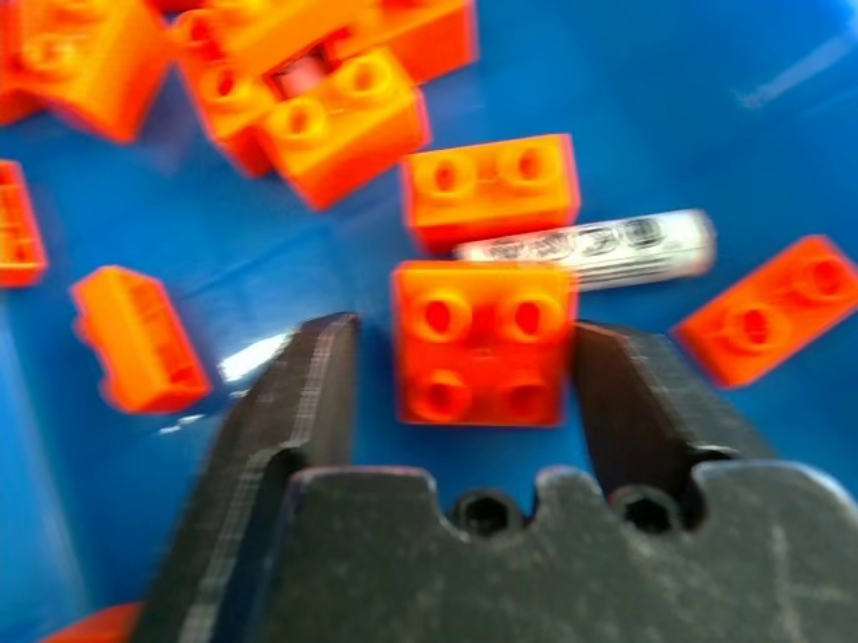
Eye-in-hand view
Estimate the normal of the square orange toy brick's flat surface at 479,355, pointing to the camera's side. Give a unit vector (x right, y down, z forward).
x=-0.15, y=0.21, z=-0.97
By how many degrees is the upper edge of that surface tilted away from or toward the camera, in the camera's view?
16 deg toward the camera.
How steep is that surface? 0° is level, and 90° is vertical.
26 deg.
